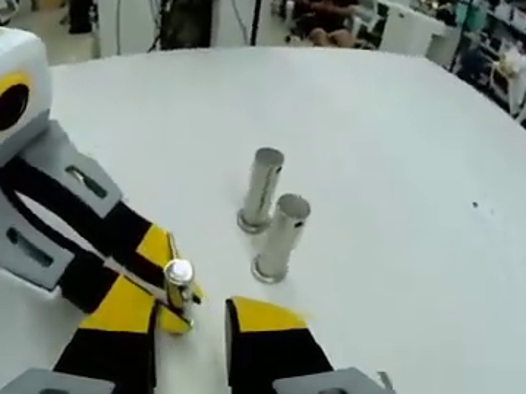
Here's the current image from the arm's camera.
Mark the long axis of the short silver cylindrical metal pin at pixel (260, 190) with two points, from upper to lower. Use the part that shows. (272, 148) and (248, 232)
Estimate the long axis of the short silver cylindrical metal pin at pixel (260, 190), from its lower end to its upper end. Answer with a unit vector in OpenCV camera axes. [0.21, -0.71, -0.68]
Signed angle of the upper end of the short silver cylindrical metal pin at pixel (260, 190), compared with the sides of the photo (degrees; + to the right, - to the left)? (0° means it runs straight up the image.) 16
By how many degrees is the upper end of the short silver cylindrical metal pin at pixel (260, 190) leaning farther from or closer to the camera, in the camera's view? 43 degrees closer
